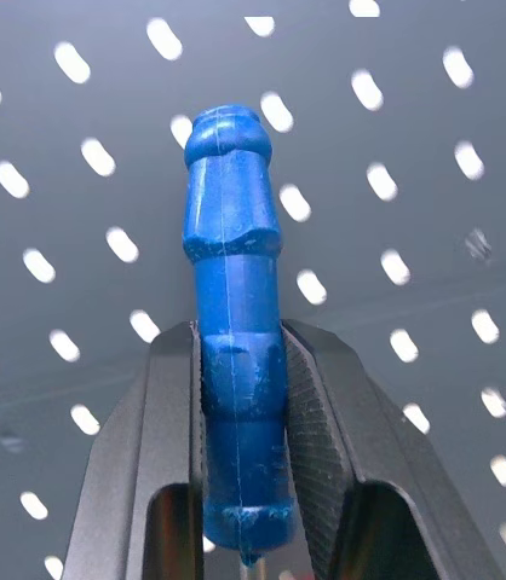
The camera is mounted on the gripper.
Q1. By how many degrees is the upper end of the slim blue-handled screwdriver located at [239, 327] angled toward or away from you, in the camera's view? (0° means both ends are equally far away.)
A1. 5 degrees away from me.

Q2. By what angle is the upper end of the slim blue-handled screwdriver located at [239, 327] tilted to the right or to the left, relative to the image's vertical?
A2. 3 degrees to the left.

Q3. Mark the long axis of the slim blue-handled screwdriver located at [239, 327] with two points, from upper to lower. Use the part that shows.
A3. [228, 105] and [249, 564]

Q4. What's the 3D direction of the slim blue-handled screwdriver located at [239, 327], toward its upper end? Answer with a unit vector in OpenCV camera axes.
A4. (-0.05, -0.99, 0.15)

